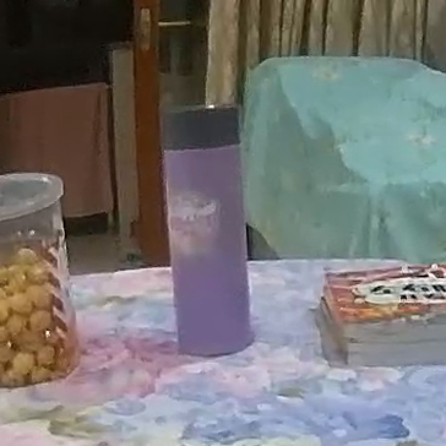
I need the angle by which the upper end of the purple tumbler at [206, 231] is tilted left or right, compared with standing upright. 1° left
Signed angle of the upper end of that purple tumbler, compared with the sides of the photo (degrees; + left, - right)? 4
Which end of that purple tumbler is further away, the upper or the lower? the lower end
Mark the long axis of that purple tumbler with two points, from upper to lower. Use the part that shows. [199, 106] and [218, 355]
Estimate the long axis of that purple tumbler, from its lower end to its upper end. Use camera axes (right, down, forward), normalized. (-0.08, -0.99, -0.14)
